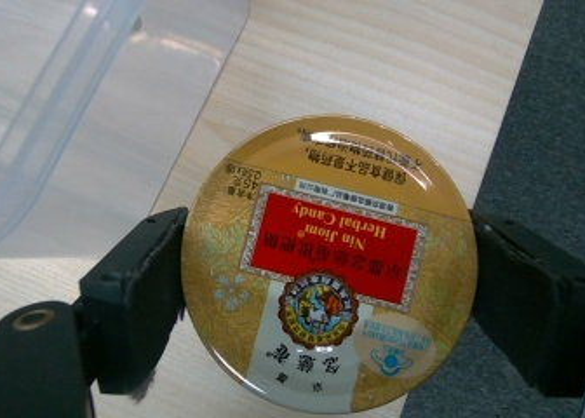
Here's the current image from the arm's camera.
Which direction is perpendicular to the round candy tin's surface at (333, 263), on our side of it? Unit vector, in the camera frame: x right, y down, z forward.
(0.00, -0.08, -1.00)

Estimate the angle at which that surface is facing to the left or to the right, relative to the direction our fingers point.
1° to the left

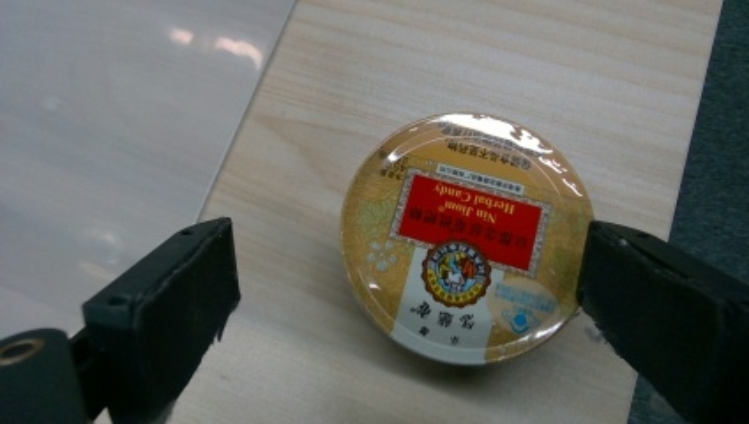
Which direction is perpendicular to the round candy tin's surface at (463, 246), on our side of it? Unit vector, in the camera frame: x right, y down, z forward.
(-0.07, -0.17, -0.98)

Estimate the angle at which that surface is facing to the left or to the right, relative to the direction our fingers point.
5° to the left

